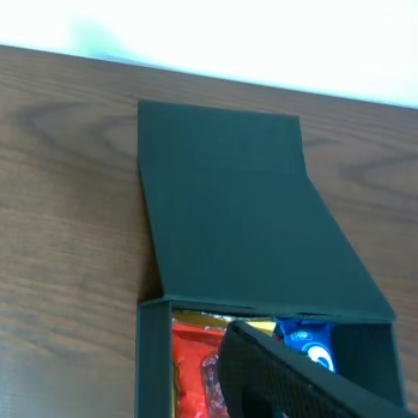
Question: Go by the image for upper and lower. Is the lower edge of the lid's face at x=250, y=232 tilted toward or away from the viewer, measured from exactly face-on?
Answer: Toward the viewer.

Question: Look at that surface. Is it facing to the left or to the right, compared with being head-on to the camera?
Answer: To the right.

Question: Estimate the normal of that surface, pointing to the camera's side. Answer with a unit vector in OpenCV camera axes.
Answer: [0.37, -0.67, -0.65]

